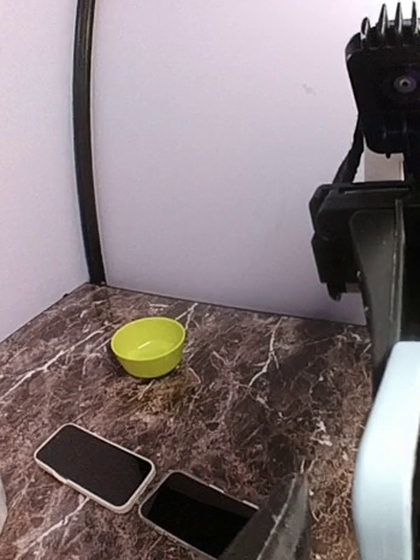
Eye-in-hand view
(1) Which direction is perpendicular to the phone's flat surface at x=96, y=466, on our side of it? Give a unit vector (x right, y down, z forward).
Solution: [-0.06, -0.91, -0.41]
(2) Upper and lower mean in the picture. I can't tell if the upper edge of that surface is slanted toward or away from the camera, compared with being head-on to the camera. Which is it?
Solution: away
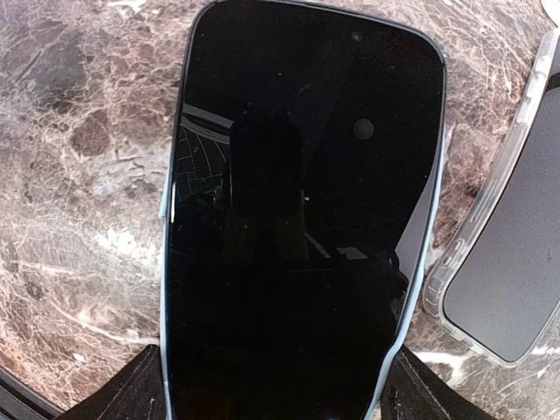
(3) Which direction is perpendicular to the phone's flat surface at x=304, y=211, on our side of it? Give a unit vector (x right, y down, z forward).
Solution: [0.04, 0.04, -1.00]
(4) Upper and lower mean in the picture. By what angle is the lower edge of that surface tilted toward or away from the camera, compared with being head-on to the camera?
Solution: away by 2 degrees
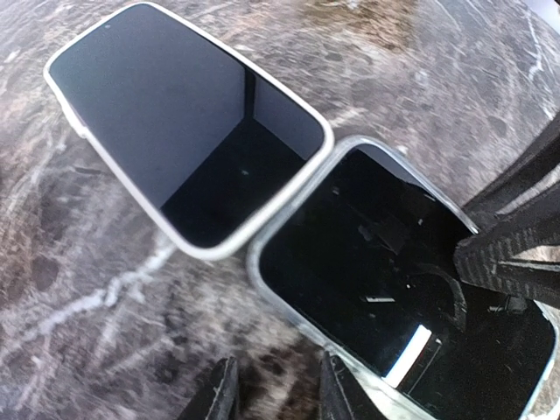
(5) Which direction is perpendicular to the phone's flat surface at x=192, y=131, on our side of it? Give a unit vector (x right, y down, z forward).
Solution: [0.01, -0.35, -0.94]
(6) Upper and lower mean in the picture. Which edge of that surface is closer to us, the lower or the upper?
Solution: lower
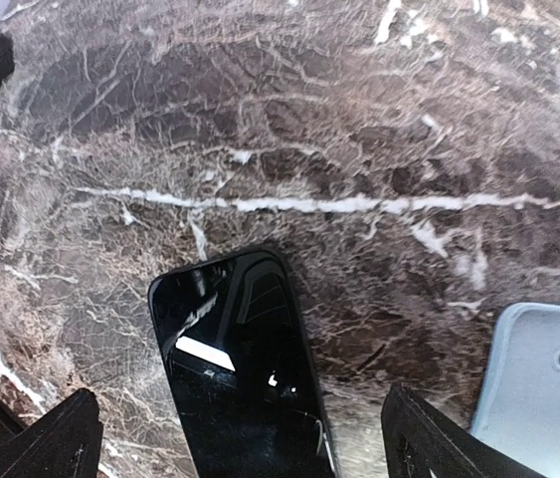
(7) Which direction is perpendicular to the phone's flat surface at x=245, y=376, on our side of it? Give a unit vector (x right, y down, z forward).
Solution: [-0.17, -0.08, -0.98]
